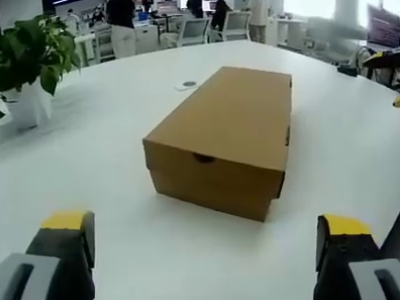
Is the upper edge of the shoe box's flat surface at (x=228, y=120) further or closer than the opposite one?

further

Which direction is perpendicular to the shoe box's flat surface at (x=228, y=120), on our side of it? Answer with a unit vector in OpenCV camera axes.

[-0.04, -0.78, -0.62]

